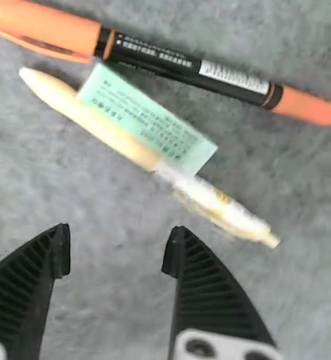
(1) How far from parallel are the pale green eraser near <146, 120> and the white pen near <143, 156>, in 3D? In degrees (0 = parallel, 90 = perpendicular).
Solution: 2°
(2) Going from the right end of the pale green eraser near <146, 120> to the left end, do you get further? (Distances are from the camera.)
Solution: No
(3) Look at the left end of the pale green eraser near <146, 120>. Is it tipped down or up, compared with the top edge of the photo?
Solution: Up
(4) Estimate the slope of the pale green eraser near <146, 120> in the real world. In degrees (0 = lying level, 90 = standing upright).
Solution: 1°
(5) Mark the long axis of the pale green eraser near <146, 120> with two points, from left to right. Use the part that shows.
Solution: <87, 78> and <207, 161>
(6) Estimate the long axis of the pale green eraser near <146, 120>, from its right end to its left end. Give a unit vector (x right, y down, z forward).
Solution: x=-0.77, y=-0.51, z=-0.39
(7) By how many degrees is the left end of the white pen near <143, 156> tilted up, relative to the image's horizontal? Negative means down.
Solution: 35
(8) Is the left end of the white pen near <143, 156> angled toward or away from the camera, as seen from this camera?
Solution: Toward
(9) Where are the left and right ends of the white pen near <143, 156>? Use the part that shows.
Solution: <20, 69> and <274, 248>
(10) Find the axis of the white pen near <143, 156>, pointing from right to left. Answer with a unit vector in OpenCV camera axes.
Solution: x=-0.75, y=-0.53, z=-0.39
